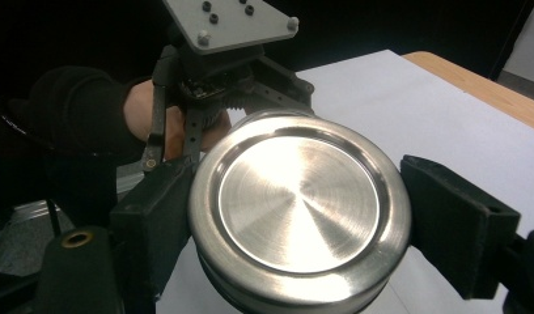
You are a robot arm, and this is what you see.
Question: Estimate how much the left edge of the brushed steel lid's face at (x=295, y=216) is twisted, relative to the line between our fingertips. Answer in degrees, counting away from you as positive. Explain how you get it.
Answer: Normal (right, down, forward): [0.00, -0.59, -0.81]
Line between the fingertips: [1.00, 0.01, -0.01]
Result: 0

